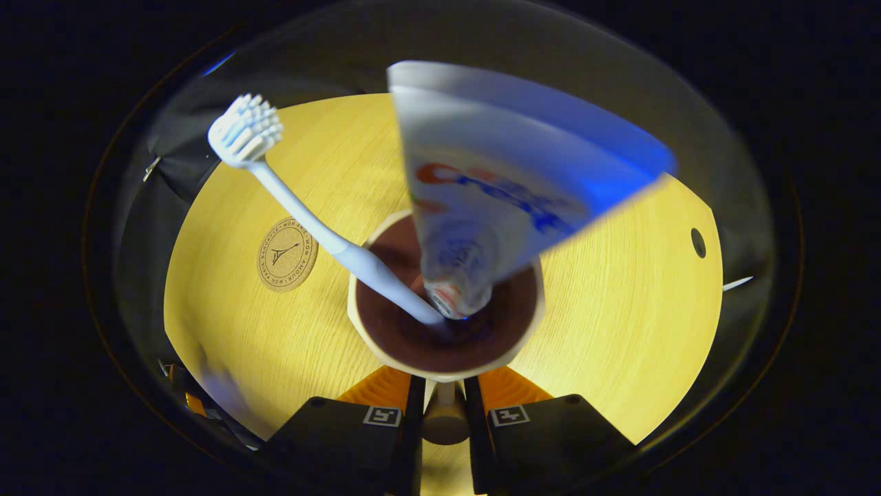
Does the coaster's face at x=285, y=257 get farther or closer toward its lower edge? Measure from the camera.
closer
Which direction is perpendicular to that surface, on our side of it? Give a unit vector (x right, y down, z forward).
[-0.07, -0.29, -0.95]
